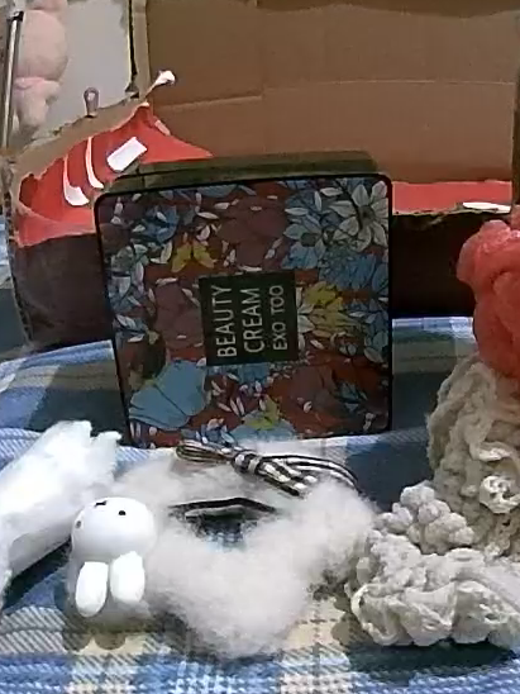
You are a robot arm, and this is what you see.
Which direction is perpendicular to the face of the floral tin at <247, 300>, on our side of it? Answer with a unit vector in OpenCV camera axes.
[-0.03, 0.37, -0.93]

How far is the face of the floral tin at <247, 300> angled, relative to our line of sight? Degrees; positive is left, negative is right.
3

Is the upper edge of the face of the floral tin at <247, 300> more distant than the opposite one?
No.

